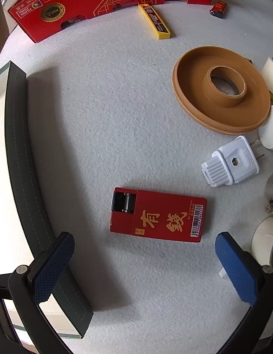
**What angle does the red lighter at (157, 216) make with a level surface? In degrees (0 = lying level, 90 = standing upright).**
0°

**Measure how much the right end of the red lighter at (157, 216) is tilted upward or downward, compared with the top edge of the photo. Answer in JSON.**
{"direction": "down", "degrees": 8}

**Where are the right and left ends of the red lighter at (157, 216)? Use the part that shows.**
(204, 222) and (111, 209)

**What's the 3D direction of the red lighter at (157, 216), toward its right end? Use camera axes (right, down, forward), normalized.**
x=0.98, y=0.14, z=-0.11

